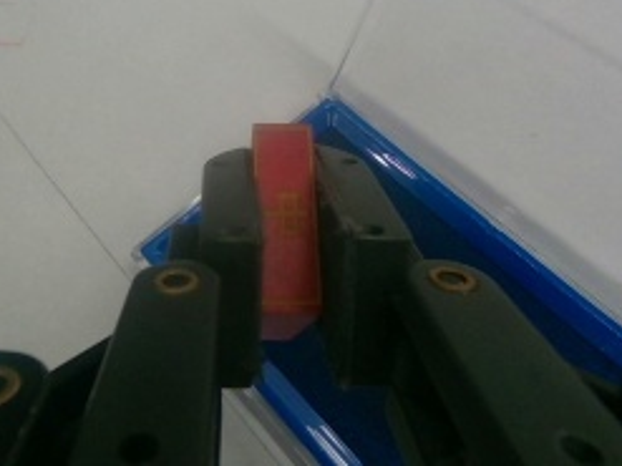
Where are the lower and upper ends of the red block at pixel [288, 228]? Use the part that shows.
[295, 338] and [281, 123]
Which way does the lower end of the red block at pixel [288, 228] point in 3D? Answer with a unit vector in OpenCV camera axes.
[0.07, 0.92, -0.37]
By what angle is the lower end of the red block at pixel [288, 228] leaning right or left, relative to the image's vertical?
right by 4°
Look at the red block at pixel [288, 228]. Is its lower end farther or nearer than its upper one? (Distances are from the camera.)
nearer
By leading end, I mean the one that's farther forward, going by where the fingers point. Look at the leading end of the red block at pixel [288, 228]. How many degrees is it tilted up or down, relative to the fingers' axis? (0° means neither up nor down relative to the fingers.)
up by 43°
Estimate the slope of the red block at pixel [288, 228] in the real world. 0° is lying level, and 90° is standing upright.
1°
